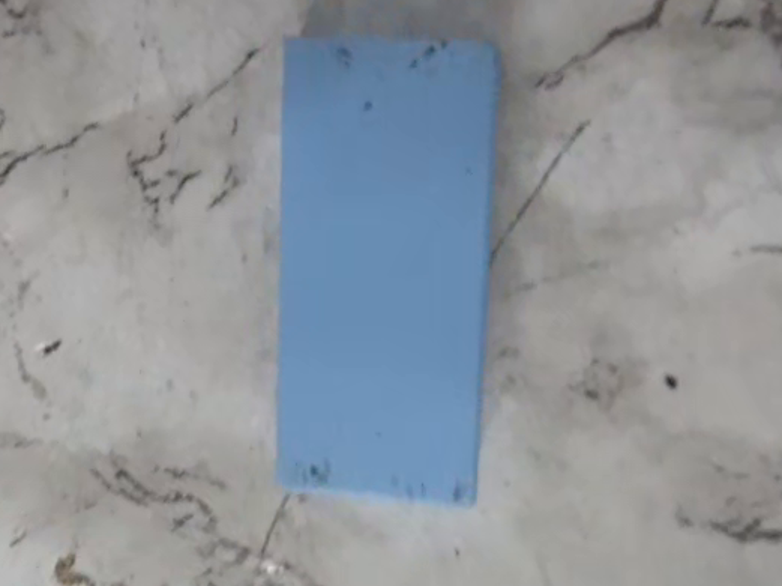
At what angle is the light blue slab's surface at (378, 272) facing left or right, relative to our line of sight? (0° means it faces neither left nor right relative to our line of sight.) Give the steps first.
Normal (right, down, forward): [-0.10, 0.21, -0.97]
Result: Left by 6°

